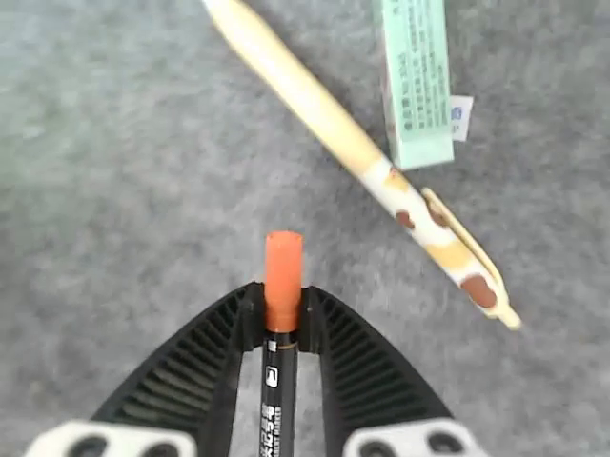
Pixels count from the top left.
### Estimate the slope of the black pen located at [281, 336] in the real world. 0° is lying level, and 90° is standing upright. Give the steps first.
Ends: upper [286, 231]; lower [275, 456]
Axis, lower to upper (right, down, forward): (0.05, -1.00, -0.06)
Up: (-0.01, 0.29, -0.96)
Result: 14°.

